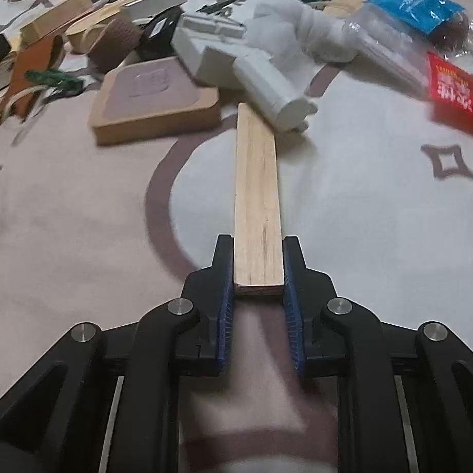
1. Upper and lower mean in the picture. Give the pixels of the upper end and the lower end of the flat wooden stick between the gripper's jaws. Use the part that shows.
255,102 and 259,295
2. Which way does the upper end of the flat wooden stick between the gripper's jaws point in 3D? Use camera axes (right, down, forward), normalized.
x=0.02, y=-0.88, z=0.48
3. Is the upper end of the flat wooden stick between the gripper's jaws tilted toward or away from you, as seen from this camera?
away
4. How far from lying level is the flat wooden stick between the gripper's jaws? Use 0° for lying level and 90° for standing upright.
0°
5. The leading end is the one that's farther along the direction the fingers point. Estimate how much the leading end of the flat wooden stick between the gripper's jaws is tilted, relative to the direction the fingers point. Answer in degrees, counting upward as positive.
34
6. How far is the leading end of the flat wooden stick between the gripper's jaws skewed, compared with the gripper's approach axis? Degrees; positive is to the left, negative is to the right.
1
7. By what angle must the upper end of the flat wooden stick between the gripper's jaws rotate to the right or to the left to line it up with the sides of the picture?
turn it right by 1°
